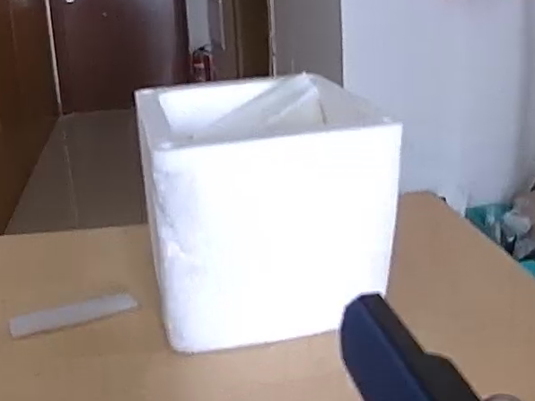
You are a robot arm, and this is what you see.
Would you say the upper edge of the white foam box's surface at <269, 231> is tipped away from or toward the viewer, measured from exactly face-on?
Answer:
Toward.
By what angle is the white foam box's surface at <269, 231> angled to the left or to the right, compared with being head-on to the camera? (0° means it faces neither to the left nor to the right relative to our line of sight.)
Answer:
17° right.
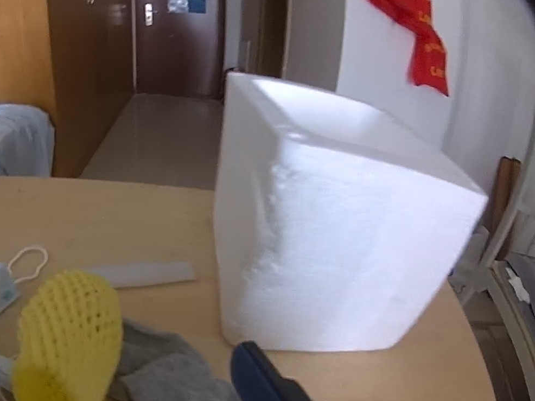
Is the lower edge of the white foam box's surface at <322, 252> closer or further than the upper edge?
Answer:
Further.
